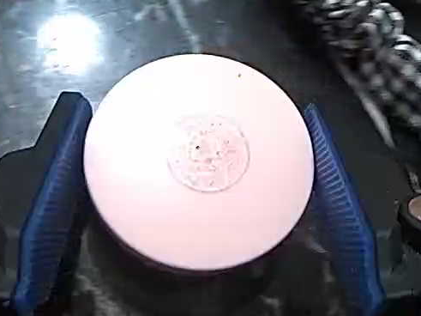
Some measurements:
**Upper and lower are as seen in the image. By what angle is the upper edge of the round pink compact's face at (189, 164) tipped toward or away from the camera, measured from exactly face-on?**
away by 14 degrees

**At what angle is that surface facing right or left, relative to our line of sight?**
right by 7 degrees

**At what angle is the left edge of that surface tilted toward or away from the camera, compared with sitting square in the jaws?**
toward by 6 degrees

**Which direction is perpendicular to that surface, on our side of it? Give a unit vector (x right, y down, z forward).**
[0.15, -0.25, -0.96]

